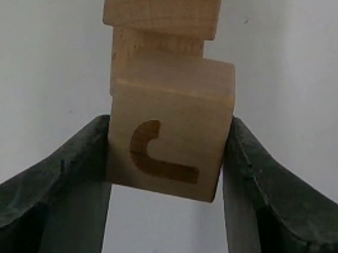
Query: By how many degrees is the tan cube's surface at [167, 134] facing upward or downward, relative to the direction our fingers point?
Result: 34 degrees up
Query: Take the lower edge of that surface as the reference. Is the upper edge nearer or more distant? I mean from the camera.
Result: nearer
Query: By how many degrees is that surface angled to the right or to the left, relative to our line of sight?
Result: 6 degrees left
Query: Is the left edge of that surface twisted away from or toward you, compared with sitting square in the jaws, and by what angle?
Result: 3 degrees away
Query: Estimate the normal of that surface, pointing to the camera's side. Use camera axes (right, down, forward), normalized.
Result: x=-0.10, y=0.39, z=-0.92
